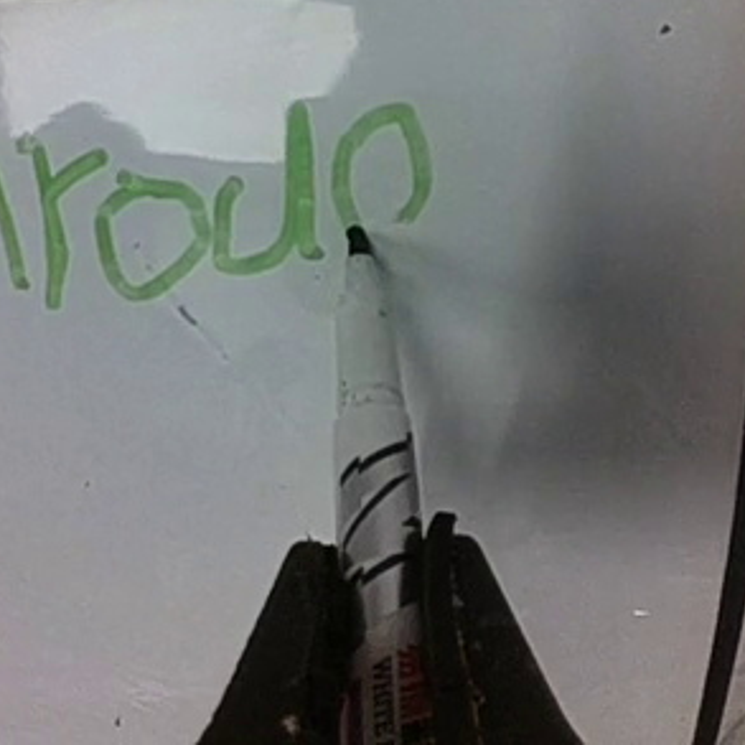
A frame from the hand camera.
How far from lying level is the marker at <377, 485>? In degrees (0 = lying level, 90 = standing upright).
29°
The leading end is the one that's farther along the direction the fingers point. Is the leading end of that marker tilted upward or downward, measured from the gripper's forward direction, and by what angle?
down by 5°
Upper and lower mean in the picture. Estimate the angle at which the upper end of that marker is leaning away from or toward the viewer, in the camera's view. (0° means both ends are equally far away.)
away by 51°
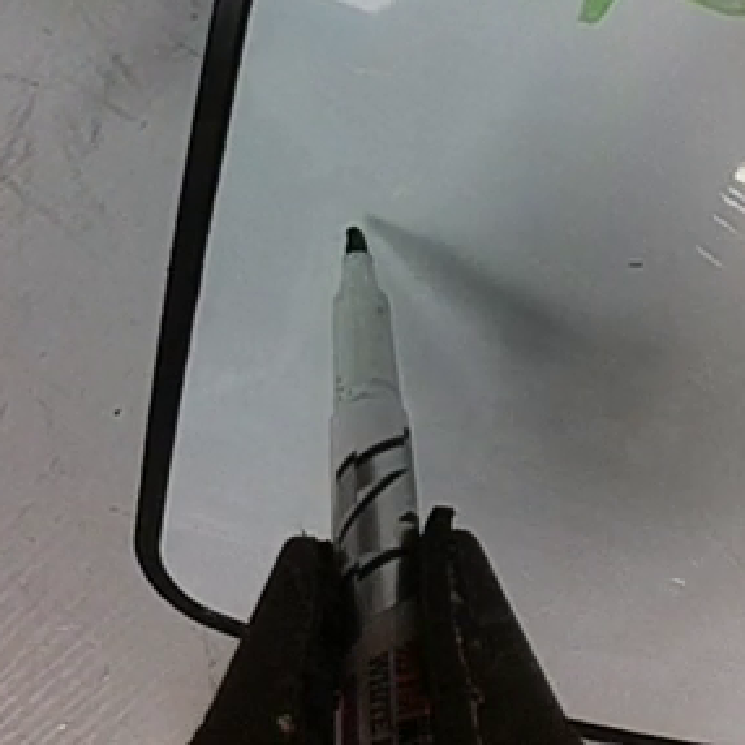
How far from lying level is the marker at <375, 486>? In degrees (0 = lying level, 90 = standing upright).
27°
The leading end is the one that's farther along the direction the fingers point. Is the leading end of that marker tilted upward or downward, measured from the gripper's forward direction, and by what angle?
up by 2°
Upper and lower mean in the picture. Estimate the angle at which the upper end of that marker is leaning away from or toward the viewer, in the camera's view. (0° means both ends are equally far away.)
away by 43°
